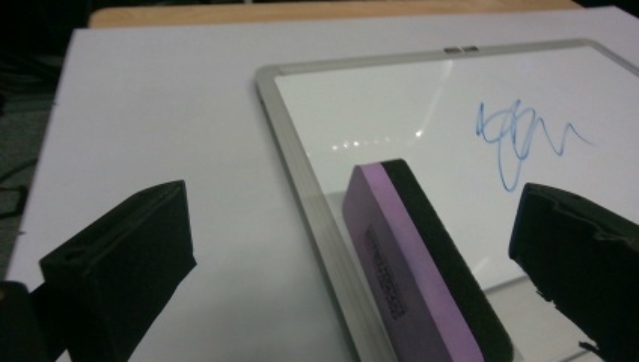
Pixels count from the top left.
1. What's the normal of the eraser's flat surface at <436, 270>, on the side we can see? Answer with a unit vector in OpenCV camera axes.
x=0.02, y=-0.62, z=-0.79
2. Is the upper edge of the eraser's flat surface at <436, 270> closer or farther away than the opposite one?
farther away
